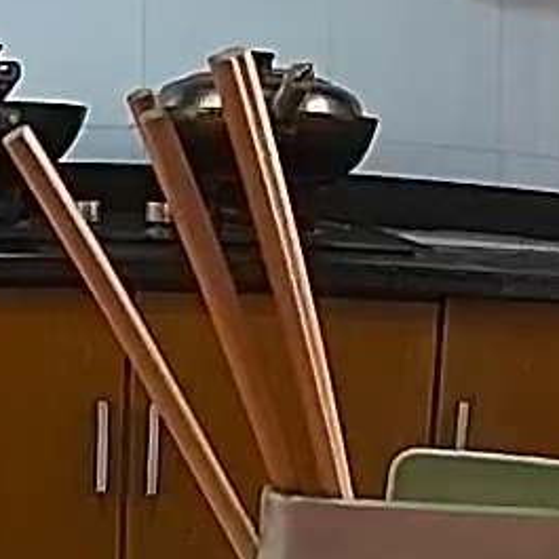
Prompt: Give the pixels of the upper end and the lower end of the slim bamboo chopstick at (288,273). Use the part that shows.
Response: (228,50) and (340,499)

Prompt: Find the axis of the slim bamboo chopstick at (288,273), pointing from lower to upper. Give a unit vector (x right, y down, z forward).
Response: (-0.22, -0.91, -0.36)

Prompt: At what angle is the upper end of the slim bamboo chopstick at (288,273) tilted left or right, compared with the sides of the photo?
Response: 14° left

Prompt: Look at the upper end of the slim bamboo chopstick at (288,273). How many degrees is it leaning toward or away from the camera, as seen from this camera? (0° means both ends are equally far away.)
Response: 21° toward

